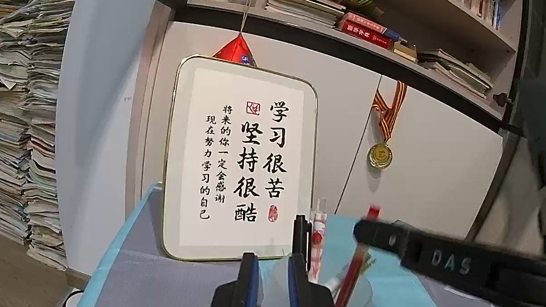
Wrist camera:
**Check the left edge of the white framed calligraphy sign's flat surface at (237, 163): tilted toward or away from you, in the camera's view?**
Toward.

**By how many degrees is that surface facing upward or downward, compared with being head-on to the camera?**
4 deg up.

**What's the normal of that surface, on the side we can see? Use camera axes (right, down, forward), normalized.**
x=0.44, y=-0.10, z=-0.89

